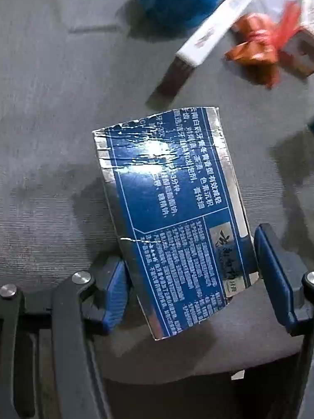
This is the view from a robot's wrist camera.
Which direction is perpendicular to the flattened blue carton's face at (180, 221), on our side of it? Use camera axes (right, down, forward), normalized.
(0.19, 0.04, -0.98)
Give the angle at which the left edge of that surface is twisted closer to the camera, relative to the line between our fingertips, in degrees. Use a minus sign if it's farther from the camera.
19
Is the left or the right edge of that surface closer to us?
left
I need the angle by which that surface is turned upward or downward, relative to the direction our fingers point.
up by 23°
